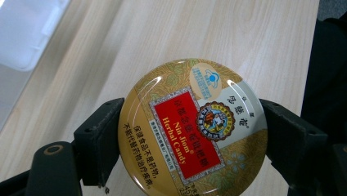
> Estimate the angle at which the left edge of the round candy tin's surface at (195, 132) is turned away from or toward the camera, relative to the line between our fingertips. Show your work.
Normal (right, down, forward): [0.01, -0.10, -0.99]
Line between the fingertips: [1.00, 0.00, 0.00]
Result: Toward by 1°.
